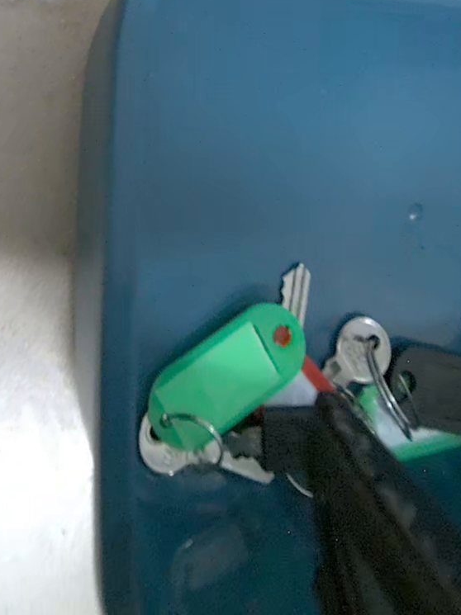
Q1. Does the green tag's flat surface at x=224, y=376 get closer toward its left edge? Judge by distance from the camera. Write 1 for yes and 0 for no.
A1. 1

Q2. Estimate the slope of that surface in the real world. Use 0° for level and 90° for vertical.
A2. 6°

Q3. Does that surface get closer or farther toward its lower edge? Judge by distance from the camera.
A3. farther

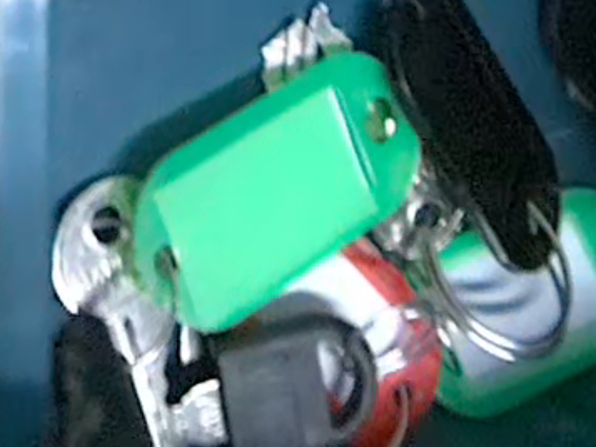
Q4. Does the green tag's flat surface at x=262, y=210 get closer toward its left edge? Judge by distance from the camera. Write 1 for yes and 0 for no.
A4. 1

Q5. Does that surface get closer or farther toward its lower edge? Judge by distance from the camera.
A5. farther

